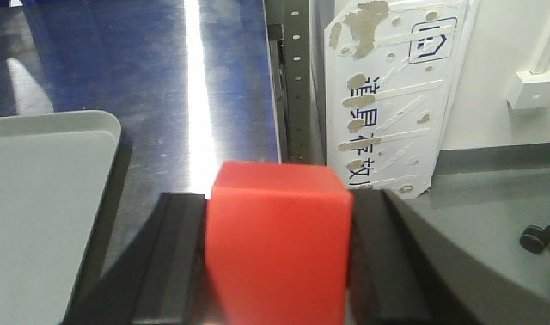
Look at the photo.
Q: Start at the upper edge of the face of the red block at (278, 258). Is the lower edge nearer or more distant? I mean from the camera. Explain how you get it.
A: Normal (right, down, forward): (0.05, 0.19, -0.98)
Result: More distant
